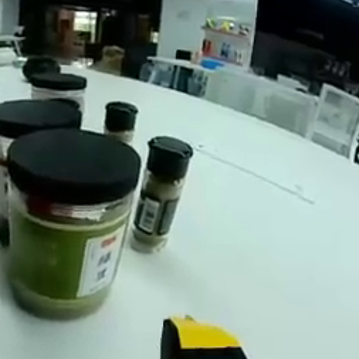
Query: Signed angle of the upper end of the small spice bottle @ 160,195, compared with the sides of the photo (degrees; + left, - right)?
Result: -16
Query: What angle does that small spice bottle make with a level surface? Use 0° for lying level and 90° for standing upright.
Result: 88 degrees
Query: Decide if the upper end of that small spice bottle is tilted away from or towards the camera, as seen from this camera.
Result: towards the camera
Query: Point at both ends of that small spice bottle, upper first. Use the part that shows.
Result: 175,138 and 143,252
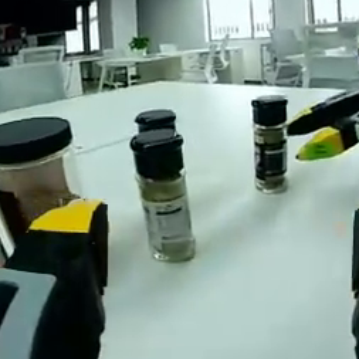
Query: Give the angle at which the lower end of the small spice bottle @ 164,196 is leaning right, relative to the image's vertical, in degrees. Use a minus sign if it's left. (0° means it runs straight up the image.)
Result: 9
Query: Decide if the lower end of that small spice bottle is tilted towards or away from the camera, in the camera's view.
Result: away from the camera
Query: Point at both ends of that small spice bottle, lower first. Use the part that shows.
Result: 176,261 and 155,130
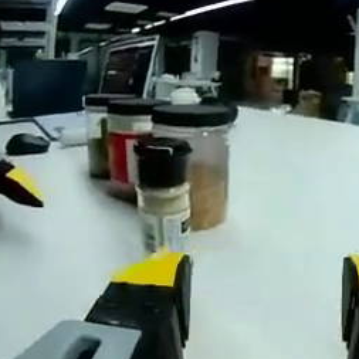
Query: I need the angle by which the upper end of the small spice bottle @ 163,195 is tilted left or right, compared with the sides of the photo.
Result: 0 degrees
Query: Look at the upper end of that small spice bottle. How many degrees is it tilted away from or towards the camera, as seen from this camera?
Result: 15 degrees towards the camera
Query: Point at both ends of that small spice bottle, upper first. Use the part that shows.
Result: 164,138 and 164,252
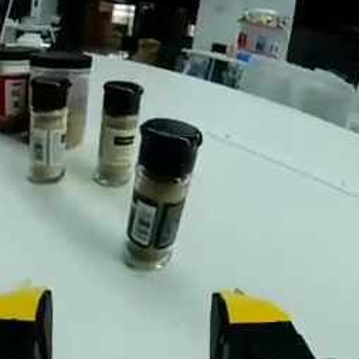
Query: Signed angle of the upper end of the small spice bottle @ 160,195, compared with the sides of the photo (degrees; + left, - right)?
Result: -12
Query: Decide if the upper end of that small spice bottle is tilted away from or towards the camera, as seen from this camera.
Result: towards the camera
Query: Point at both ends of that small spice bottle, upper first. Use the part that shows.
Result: 174,120 and 143,270
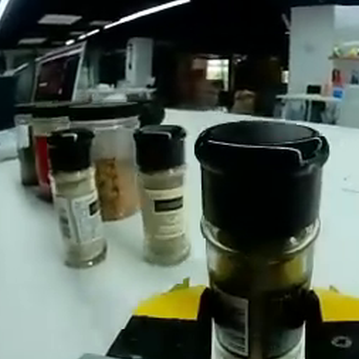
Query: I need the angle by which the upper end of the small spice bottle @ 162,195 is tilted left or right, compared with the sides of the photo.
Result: 3 degrees left
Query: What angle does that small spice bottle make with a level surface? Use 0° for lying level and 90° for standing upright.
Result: 86 degrees
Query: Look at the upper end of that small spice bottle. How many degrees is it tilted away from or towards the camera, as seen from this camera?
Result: 19 degrees towards the camera
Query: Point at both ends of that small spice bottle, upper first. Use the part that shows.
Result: 160,125 and 168,264
